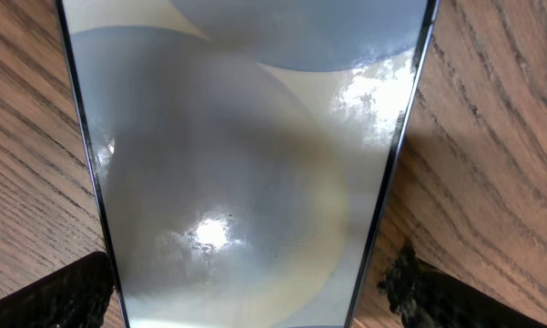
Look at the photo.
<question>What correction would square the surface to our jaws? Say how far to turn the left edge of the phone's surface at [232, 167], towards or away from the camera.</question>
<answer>turn it 3 degrees towards the camera</answer>
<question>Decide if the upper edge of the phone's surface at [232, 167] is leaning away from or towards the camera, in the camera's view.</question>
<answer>towards</answer>
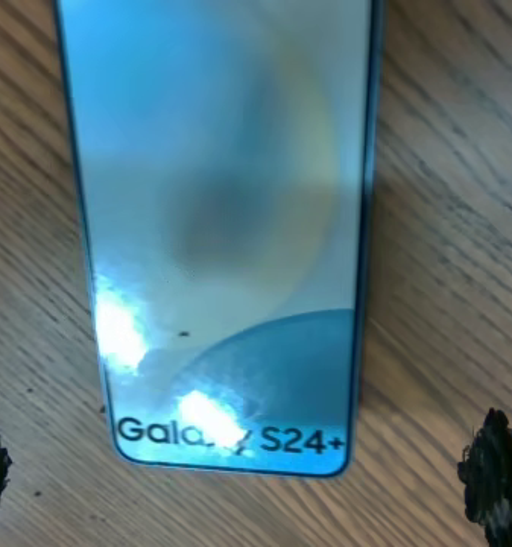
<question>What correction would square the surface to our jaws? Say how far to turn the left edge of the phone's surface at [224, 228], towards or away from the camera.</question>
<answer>turn it 7 degrees towards the camera</answer>
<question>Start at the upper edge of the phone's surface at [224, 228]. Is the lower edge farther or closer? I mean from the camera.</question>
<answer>farther</answer>
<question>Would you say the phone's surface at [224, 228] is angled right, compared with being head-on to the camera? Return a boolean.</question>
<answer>false</answer>
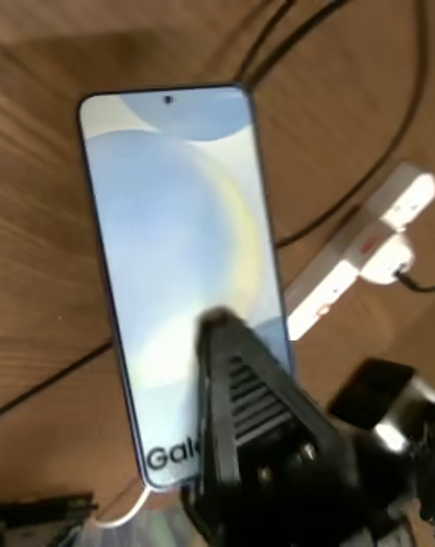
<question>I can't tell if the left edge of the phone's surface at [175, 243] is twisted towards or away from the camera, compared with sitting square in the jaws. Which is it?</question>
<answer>towards</answer>
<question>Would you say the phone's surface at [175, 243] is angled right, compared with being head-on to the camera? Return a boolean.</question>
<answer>true</answer>
